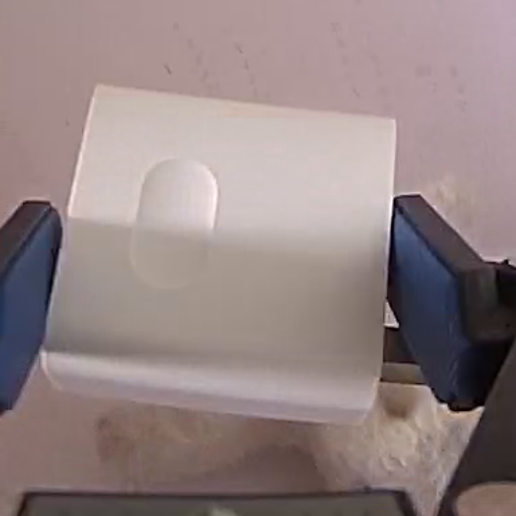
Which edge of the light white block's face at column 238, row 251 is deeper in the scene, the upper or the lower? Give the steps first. Normal (right, down, forward): [0.03, -0.32, -0.95]
Result: The upper edge
